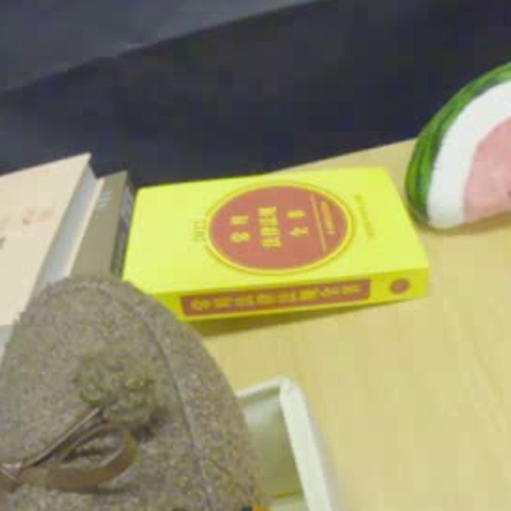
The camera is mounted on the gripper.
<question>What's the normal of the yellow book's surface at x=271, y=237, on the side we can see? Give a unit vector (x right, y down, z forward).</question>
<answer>x=-0.04, y=-0.70, z=-0.71</answer>
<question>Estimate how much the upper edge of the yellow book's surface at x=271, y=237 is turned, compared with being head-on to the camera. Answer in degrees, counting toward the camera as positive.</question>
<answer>-47</answer>
